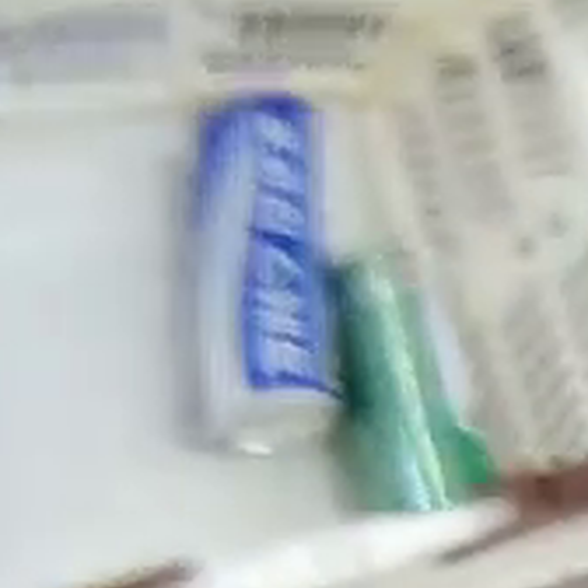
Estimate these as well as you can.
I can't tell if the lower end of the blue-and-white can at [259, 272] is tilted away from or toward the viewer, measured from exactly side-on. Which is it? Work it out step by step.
Ends: lower [278, 449]; upper [249, 95]
Axis, upper to lower (right, down, forward): x=0.13, y=0.89, z=-0.43
Result: Toward
